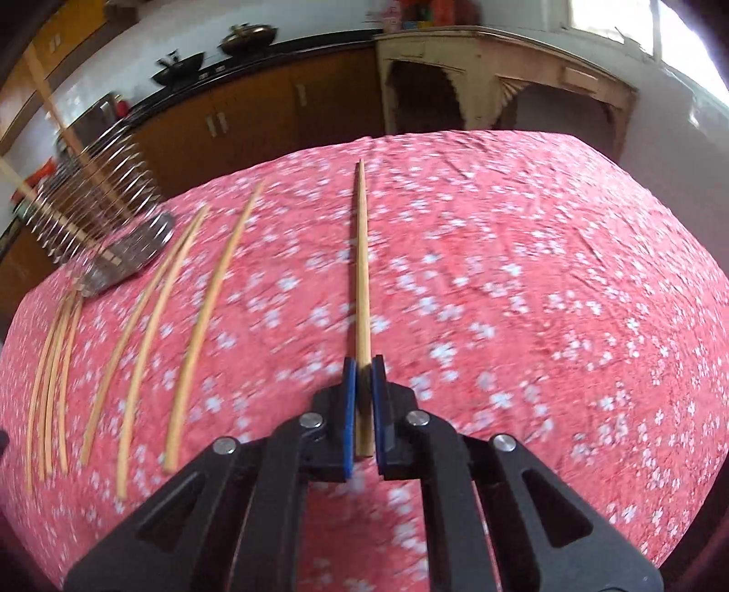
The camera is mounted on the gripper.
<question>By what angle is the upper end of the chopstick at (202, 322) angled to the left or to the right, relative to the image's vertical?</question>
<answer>18 deg to the right.</answer>
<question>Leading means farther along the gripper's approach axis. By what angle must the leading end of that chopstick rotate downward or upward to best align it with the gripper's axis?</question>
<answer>Turn it 37 deg downward.</answer>
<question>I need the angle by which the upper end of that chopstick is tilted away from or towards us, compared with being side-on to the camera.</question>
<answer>38 deg away from us.</answer>
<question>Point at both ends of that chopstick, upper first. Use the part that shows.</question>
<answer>(263, 180) and (170, 471)</answer>
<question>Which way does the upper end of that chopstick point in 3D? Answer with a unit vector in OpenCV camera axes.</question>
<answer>x=-0.02, y=-0.78, z=0.62</answer>
